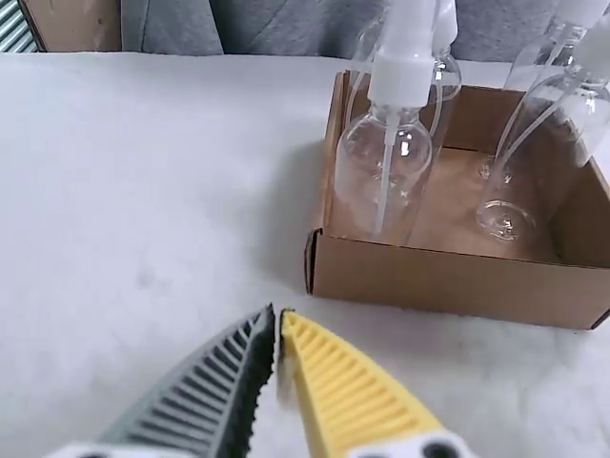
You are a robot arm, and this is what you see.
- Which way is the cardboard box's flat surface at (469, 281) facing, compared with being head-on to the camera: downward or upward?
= Downward
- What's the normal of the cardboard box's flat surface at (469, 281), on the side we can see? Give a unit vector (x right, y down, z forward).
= x=-0.13, y=0.72, z=-0.68
